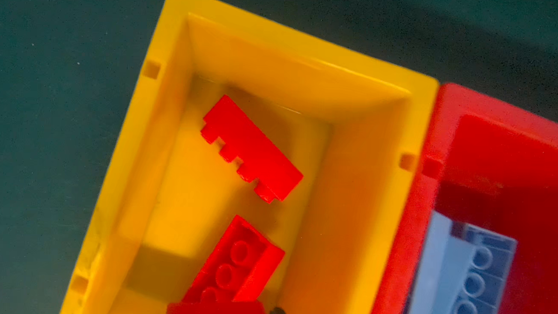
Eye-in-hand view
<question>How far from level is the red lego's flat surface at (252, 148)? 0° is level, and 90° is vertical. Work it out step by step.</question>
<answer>Normal (right, down, forward): [0.16, 0.04, -0.99]
Up: [0.22, 0.01, -0.97]
Result: 4°</answer>
